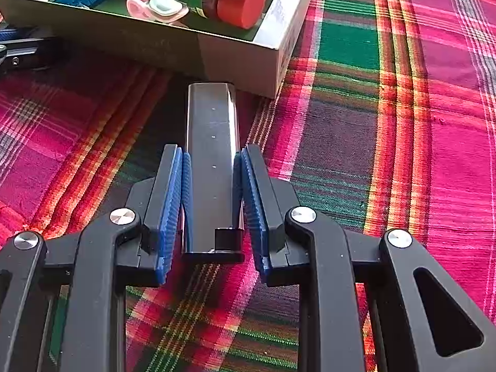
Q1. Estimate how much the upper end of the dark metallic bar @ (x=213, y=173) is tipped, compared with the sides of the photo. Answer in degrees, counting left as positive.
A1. -1

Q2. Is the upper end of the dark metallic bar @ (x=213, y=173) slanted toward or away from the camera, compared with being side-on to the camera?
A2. away from the camera

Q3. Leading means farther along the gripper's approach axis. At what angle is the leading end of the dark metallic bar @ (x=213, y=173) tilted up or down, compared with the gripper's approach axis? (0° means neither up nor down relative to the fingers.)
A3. 33 degrees up

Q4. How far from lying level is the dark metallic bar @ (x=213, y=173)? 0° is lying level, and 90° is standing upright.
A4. 1 degree

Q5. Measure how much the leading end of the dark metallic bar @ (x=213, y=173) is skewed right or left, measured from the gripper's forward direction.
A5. 2 degrees right

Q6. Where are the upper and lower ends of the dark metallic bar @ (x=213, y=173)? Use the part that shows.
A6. (x=214, y=82) and (x=211, y=263)

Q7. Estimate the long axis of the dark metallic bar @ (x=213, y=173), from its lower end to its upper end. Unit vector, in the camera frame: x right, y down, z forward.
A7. (-0.04, -0.92, 0.38)

